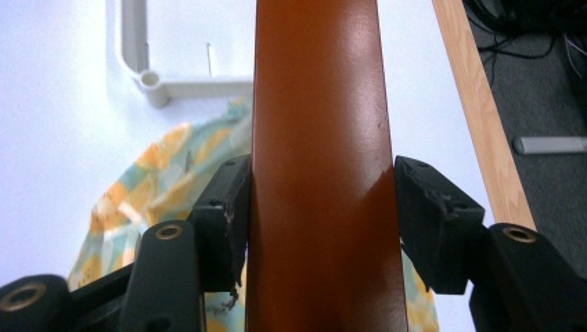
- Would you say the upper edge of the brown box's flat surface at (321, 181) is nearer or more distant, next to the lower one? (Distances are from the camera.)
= More distant.
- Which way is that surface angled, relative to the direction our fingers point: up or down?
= Up.
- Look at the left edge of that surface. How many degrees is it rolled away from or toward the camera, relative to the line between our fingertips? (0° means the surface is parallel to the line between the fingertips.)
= 0 degrees.
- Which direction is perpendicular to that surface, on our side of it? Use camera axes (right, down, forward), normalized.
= x=0.00, y=-0.26, z=-0.97
